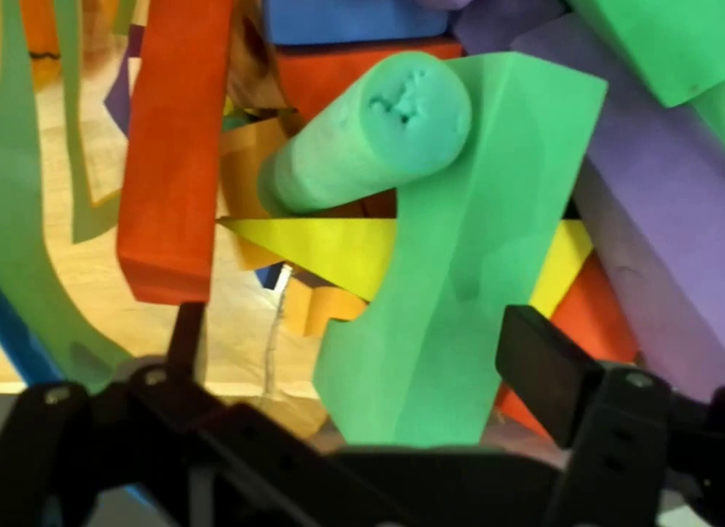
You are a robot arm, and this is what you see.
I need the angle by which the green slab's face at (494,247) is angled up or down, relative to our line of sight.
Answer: 17° down
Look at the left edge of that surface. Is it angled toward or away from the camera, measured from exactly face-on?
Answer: toward the camera
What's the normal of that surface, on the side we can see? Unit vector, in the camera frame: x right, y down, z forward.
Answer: x=0.35, y=0.26, z=-0.90
